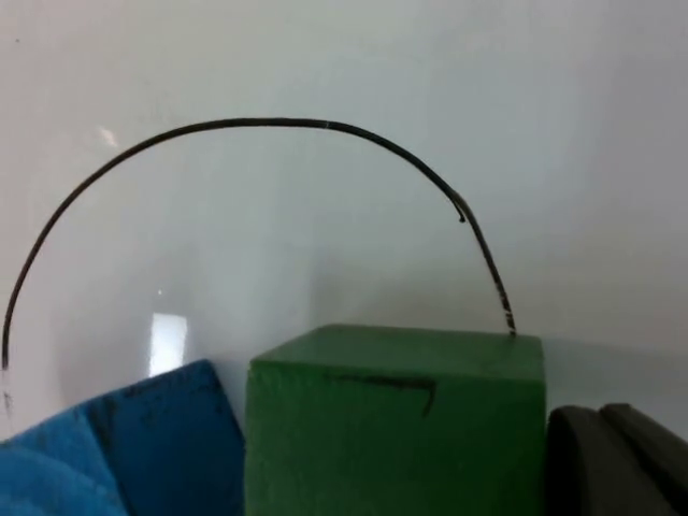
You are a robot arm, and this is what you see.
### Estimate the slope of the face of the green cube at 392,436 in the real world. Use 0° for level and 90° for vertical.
8°

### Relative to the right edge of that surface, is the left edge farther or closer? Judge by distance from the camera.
farther

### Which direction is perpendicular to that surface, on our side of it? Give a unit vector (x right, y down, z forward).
(-0.29, -0.14, -0.95)

